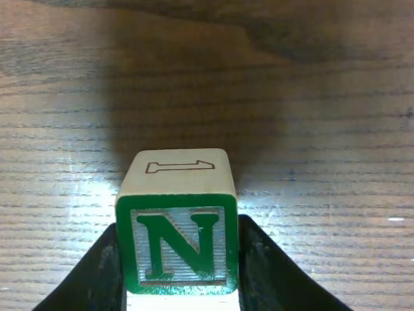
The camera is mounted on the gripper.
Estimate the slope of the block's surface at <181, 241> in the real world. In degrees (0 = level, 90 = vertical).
5 degrees.

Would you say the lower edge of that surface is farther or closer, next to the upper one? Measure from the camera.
Farther.

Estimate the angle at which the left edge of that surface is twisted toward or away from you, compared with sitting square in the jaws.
Away by 2 degrees.

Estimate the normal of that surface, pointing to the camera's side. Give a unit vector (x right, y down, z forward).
(0.06, 0.28, -0.96)

